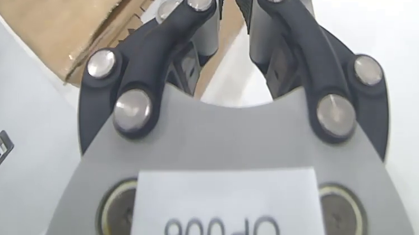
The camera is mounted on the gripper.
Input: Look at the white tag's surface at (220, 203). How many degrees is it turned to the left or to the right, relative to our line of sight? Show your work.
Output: Normal (right, down, forward): [-0.08, -0.27, -0.96]
Result: 3 degrees to the left
